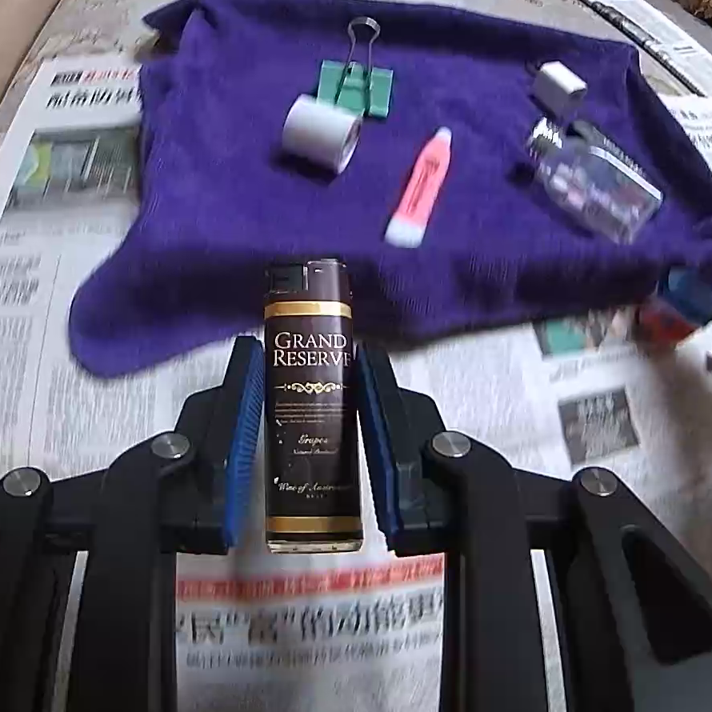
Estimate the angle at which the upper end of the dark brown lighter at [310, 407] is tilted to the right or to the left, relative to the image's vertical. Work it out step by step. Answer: Ends: upper [306, 259]; lower [315, 552]
Result: Left by 2 deg.
